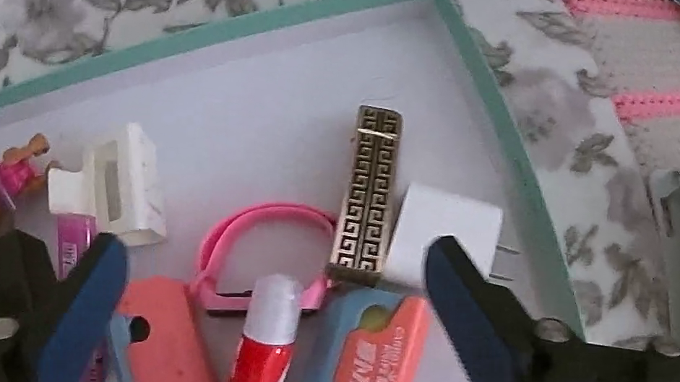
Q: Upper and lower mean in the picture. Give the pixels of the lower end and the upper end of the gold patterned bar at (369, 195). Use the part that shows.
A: (357, 283) and (379, 107)
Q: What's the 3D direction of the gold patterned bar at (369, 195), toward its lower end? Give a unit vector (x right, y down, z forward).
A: [-0.14, 0.84, -0.52]
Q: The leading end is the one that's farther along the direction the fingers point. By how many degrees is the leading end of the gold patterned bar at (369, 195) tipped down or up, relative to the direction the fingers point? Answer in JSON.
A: {"direction": "up", "degrees": 35}
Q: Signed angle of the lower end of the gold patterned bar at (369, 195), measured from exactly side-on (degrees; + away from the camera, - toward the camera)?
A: -33
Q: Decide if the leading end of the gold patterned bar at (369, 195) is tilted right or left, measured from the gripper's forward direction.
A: right
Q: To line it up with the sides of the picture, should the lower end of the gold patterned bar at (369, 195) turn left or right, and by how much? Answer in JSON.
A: {"turn": "right", "degrees": 7}
